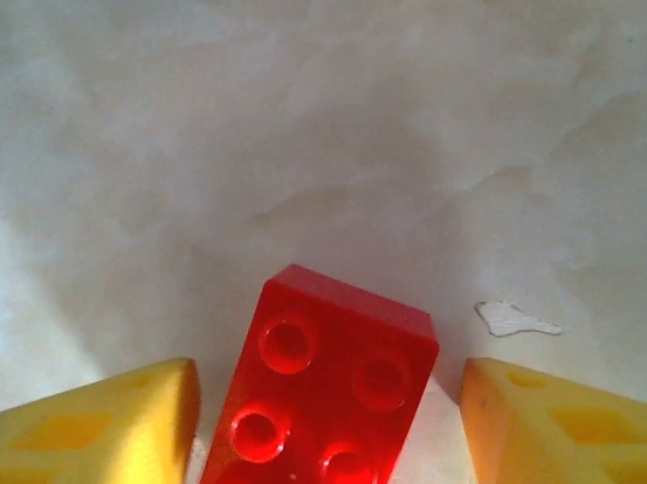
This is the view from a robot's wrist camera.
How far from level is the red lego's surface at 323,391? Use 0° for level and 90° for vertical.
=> 4 deg
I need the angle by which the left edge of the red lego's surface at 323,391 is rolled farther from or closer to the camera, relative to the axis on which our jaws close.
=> 4 deg farther
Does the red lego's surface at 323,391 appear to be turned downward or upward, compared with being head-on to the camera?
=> down
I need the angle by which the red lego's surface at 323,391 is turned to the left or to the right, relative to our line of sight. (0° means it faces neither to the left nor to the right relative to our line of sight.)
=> 5 deg left
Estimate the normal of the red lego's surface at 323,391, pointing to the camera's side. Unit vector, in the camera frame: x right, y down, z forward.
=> [-0.08, 0.10, -0.99]
